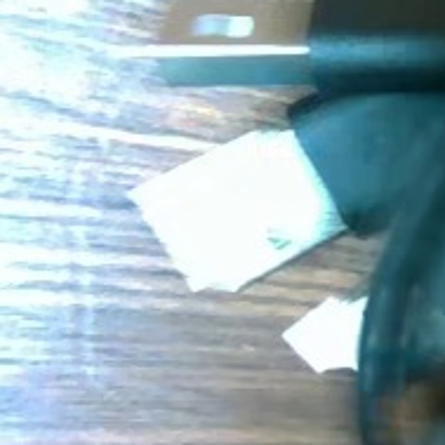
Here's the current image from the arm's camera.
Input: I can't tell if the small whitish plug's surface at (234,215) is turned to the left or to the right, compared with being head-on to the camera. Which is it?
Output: to the left
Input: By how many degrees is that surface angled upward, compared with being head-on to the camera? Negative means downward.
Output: -23
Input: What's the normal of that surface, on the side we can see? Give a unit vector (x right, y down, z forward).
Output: [-0.14, 0.39, -0.91]
